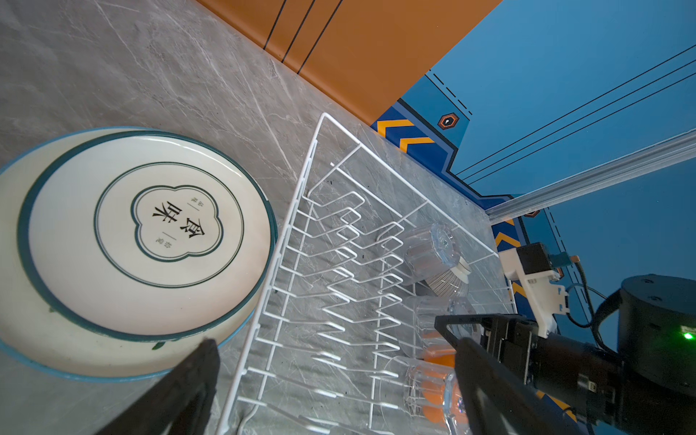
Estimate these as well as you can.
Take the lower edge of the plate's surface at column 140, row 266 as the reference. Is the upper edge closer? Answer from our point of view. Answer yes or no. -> No
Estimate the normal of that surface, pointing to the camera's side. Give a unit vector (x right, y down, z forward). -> (0.66, -0.39, -0.65)
